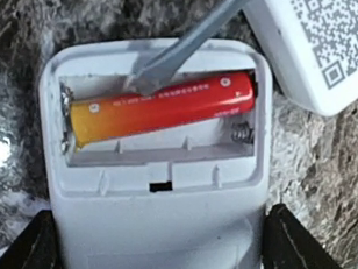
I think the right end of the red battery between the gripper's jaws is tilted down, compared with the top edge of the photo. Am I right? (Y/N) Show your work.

Ends: right (254,87); left (71,128)
Result: N

